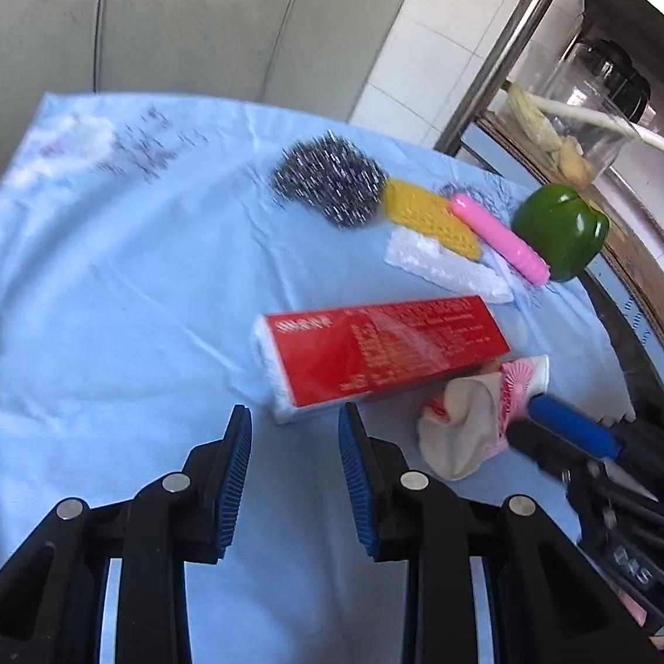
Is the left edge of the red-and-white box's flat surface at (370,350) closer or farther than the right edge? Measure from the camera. Closer.
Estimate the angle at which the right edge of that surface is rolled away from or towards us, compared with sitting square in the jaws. 17° away from us.
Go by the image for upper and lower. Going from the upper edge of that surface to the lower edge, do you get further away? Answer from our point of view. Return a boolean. False
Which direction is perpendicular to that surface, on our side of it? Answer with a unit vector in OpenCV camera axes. [0.38, -0.50, -0.78]
